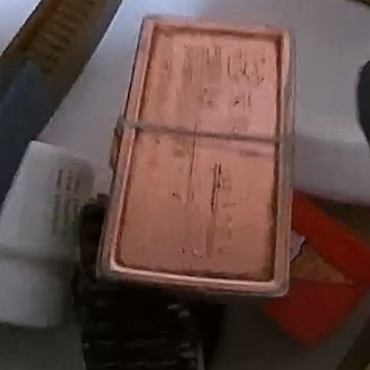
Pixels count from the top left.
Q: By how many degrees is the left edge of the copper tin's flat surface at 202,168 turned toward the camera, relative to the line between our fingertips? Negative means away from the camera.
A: -1
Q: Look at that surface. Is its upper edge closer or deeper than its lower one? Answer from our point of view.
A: deeper
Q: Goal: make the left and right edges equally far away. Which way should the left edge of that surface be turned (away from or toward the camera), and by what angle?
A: 0 degrees
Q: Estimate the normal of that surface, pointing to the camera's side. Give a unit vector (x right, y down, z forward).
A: [-0.02, -0.31, -0.95]
